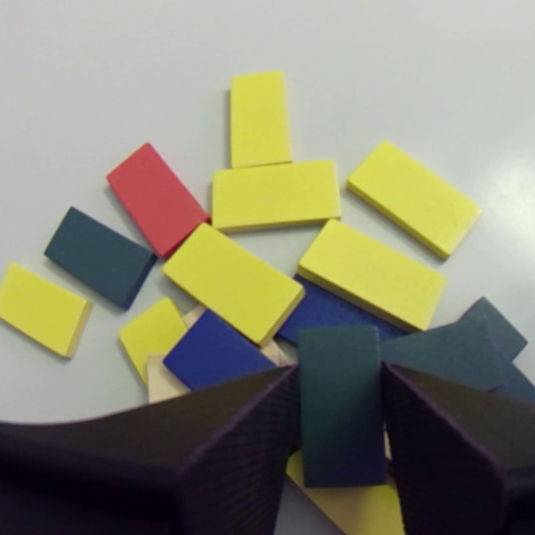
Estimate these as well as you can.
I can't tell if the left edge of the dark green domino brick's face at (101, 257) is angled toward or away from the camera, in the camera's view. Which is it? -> Away.
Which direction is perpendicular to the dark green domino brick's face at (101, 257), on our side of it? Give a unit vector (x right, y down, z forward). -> x=-0.14, y=-0.27, z=-0.95
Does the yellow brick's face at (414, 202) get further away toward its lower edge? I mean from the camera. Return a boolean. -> False
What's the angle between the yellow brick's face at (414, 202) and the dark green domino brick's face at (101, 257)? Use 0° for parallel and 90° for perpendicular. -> 1°.
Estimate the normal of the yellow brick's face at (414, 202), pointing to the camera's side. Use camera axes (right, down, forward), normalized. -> x=-0.14, y=-0.25, z=-0.96
